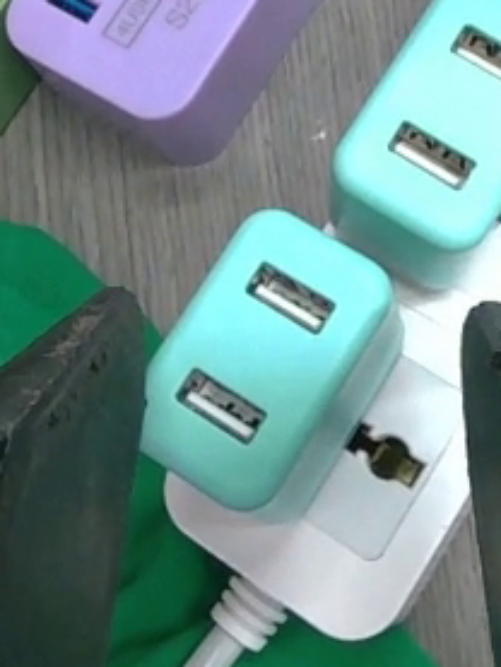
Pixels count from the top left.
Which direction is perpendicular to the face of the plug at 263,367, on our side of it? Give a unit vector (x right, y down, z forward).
[-0.18, -0.06, -0.98]
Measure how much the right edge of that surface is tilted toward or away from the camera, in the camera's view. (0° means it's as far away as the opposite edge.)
toward by 9°
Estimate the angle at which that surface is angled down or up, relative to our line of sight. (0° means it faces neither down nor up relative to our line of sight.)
up by 2°
